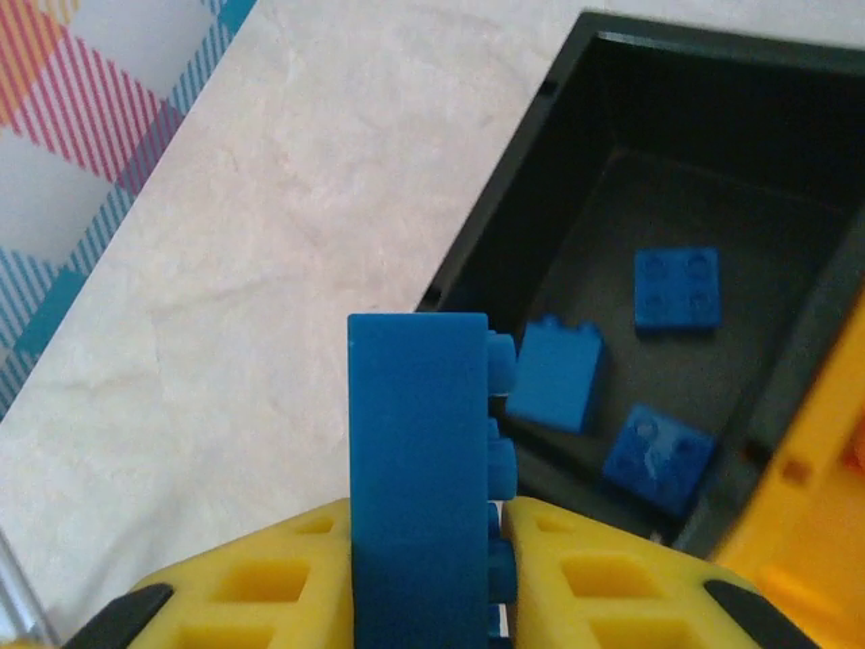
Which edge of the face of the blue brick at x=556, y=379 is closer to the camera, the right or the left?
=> right
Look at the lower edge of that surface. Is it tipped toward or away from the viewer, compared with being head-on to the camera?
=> toward
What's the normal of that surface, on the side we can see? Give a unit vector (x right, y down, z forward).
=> [-0.40, -0.23, -0.89]
